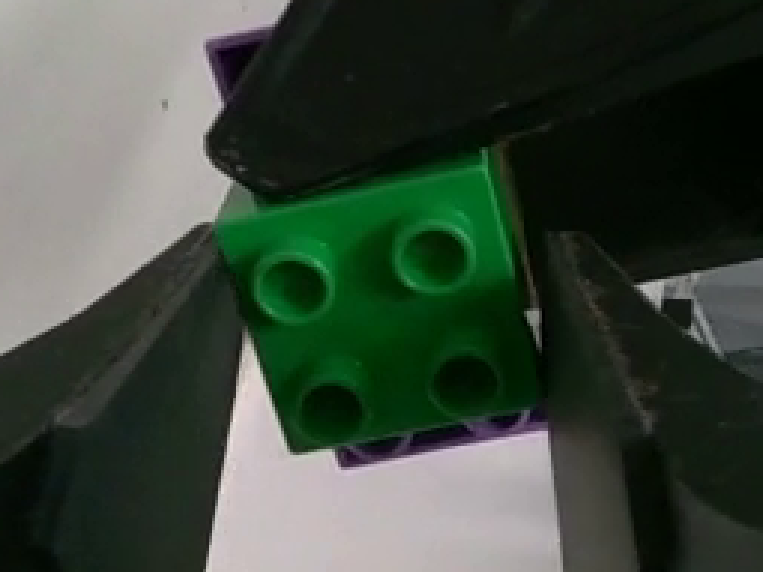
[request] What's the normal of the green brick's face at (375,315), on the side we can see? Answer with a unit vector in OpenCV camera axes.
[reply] x=-0.03, y=0.41, z=-0.91
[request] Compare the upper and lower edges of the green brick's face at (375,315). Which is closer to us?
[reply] Upper.
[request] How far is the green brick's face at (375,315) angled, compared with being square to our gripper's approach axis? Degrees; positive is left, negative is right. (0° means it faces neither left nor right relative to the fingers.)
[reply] -1
